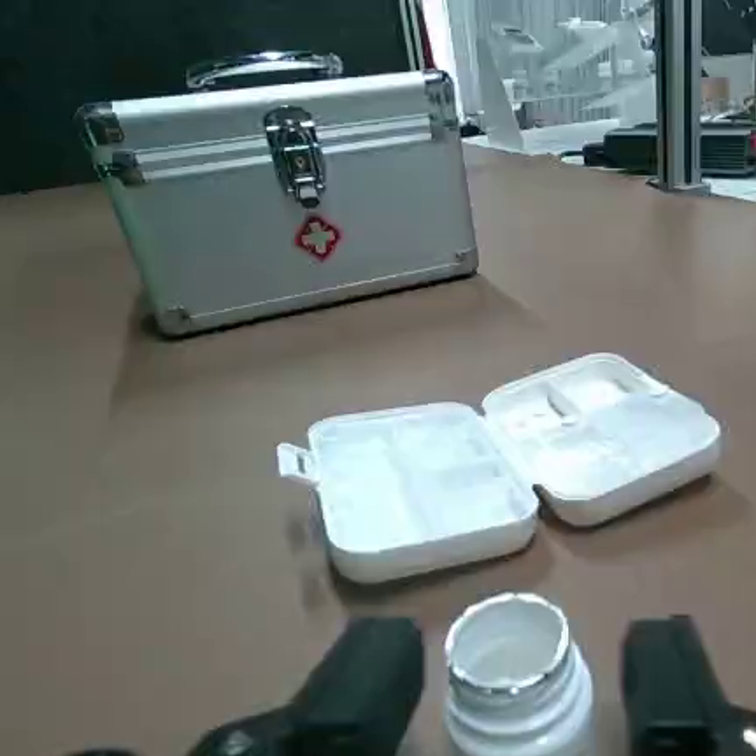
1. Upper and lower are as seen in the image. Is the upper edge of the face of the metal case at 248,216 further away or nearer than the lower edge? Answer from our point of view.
nearer
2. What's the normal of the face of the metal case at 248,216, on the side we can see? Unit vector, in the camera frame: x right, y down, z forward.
[0.19, 0.35, -0.92]
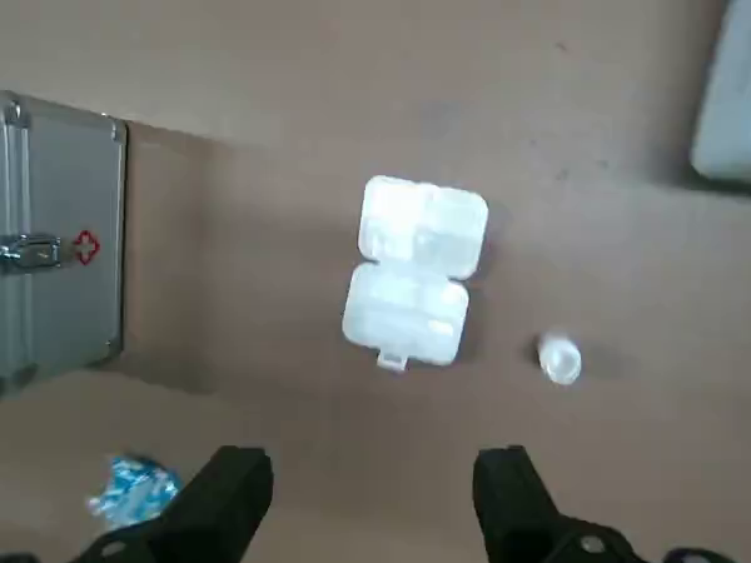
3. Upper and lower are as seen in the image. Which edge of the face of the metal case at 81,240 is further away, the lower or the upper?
lower
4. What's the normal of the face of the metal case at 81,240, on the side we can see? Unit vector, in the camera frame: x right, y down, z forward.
[0.96, 0.18, -0.20]
